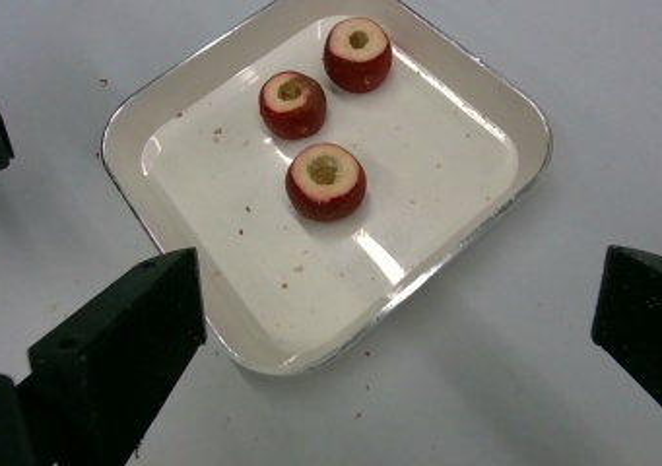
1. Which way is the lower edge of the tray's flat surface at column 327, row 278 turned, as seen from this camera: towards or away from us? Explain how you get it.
Normal (right, down, forward): (-0.17, -0.38, -0.91)
Result: Towards us
